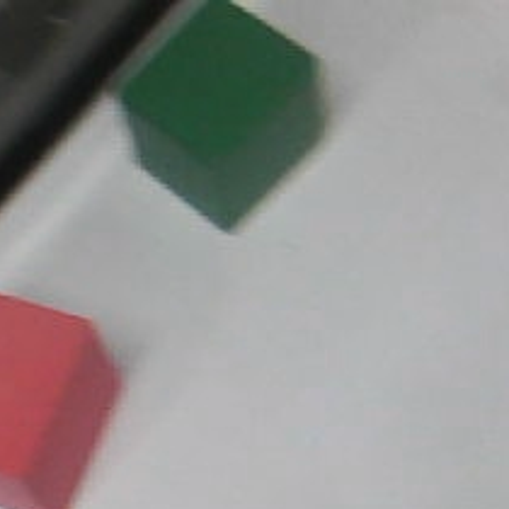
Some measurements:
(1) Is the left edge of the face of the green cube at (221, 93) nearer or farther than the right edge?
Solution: Farther.
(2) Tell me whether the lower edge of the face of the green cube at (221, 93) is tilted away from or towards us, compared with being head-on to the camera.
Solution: Towards.
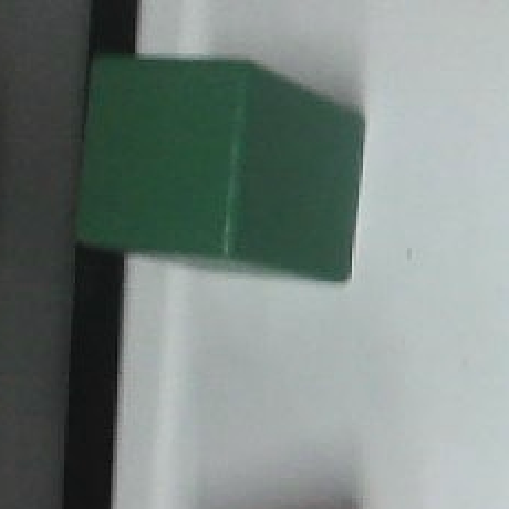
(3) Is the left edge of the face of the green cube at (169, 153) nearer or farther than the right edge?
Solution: Farther.
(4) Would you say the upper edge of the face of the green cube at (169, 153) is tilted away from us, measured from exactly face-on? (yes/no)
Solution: Yes.
